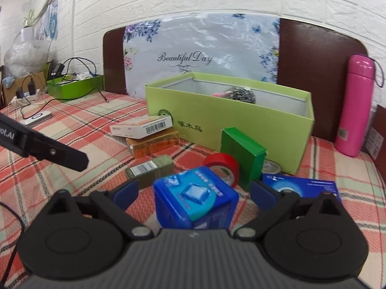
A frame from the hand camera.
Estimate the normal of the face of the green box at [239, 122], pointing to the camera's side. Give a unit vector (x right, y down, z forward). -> [-0.56, 0.47, -0.69]
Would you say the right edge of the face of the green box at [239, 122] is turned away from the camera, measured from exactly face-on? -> no
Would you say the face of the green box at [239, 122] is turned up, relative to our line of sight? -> no
